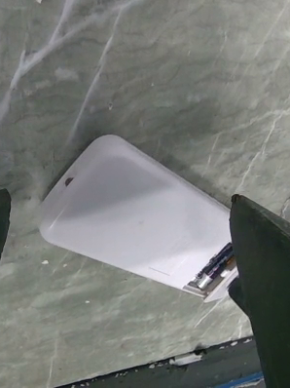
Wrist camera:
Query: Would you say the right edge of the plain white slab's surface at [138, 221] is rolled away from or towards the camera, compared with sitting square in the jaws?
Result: Away from the camera.
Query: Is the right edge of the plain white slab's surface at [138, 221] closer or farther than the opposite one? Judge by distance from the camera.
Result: Farther.
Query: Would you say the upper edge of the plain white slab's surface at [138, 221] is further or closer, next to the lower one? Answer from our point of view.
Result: Closer.
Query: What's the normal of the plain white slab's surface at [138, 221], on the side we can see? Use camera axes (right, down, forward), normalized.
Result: (0.40, 0.56, -0.73)
